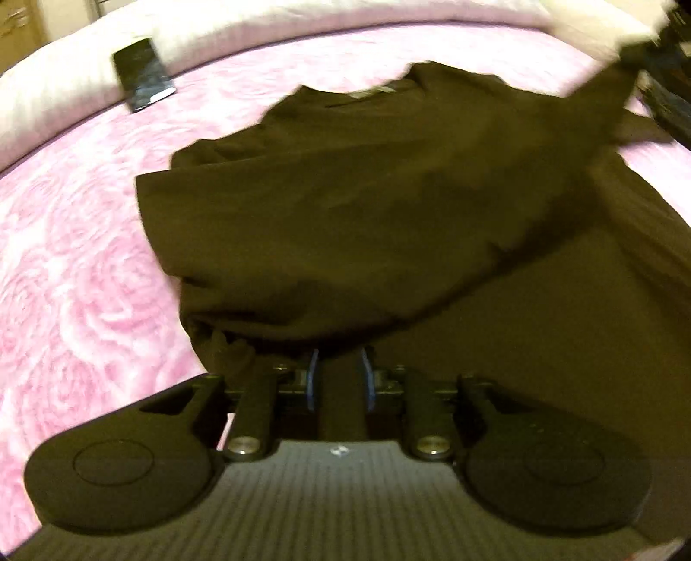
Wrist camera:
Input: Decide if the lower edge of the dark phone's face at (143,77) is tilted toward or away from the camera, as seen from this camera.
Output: toward
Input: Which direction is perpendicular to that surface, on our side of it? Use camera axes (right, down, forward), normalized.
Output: [0.35, -0.09, -0.93]
